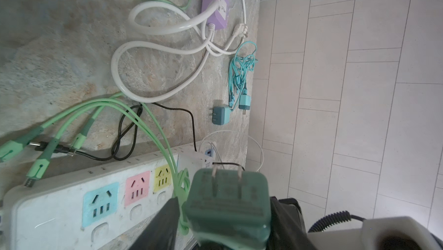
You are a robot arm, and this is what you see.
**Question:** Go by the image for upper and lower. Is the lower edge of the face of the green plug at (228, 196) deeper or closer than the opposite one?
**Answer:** closer

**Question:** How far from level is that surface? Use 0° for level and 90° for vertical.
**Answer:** 79 degrees

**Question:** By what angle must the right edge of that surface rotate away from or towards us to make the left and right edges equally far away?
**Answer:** turn it away from us by 1 degree

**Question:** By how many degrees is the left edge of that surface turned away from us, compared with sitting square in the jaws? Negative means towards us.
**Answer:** 3

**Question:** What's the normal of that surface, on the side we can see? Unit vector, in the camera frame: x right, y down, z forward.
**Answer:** (-0.05, -0.70, -0.71)

